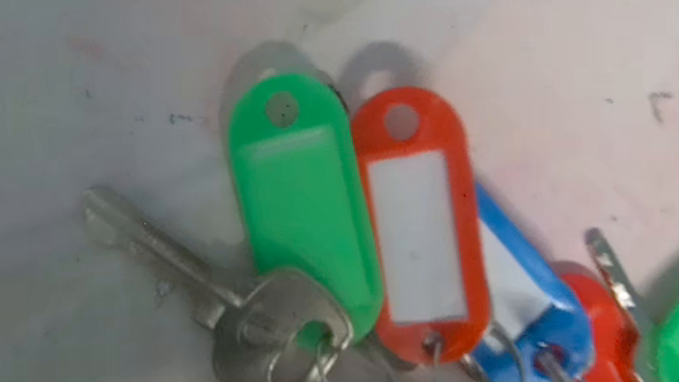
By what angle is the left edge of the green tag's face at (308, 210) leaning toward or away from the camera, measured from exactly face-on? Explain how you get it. Normal (right, down, forward): [0.12, 0.14, -0.98]
Result: Toward by 4°
